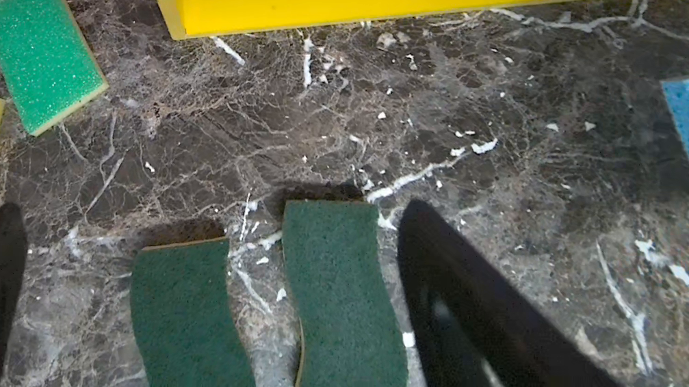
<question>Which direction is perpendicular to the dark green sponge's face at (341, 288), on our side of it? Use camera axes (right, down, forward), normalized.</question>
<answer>(0.23, 0.01, -0.97)</answer>
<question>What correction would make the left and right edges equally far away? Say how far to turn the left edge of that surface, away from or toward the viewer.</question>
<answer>turn it 12° away from the viewer</answer>
